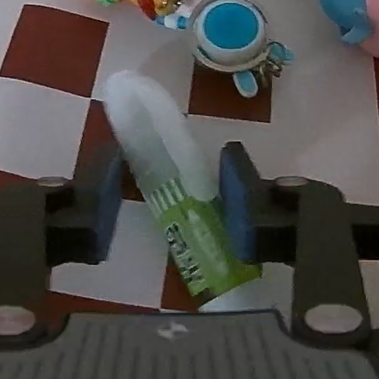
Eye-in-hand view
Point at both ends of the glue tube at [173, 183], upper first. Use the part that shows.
[124, 70] and [225, 295]

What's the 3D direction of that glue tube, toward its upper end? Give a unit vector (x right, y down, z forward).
x=-0.41, y=-0.90, z=0.13

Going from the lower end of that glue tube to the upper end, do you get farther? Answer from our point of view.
yes

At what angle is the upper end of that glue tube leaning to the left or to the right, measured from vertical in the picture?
24 deg left

